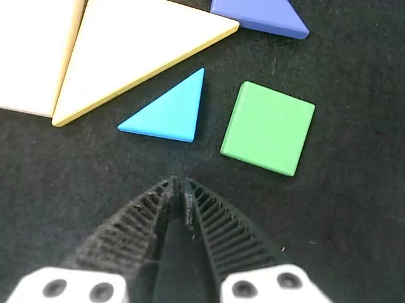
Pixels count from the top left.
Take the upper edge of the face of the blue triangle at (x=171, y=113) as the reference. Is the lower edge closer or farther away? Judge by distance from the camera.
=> Closer
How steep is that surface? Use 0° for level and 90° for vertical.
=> 3°
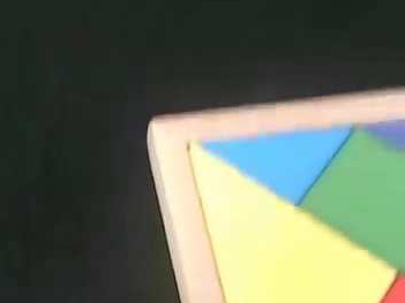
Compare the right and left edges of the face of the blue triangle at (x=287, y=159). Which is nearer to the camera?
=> Left
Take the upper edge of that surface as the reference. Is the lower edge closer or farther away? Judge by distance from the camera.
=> Closer
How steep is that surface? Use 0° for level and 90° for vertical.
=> 0°
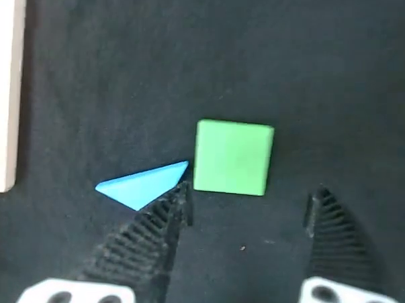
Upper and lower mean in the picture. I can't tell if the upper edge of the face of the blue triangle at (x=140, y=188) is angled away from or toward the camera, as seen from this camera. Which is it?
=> Toward
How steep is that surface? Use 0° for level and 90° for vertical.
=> 5°
